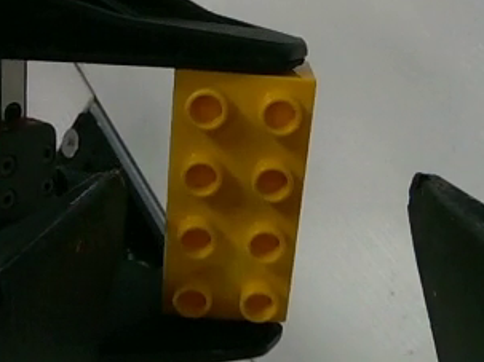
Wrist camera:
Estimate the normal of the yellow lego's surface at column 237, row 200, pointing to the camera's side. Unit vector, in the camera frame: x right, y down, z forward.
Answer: (-0.01, 0.38, -0.93)
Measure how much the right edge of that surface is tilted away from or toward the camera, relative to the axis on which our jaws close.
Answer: 2 degrees away
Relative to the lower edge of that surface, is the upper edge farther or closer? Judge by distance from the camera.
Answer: closer
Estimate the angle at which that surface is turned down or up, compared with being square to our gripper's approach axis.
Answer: 34 degrees up
